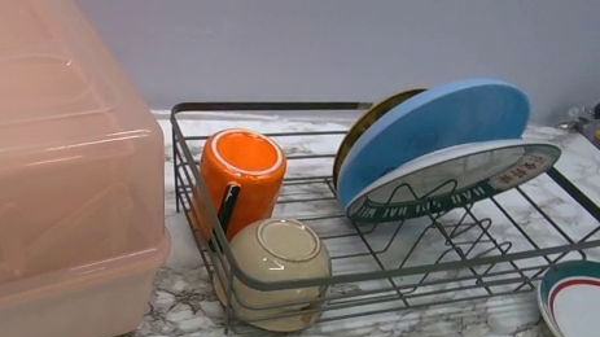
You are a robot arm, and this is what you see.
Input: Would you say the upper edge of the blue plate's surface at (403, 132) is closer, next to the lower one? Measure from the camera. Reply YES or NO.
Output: YES
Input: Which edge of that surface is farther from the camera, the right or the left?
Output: Right.
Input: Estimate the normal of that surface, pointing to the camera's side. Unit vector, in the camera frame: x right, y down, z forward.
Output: [0.36, 0.64, -0.68]
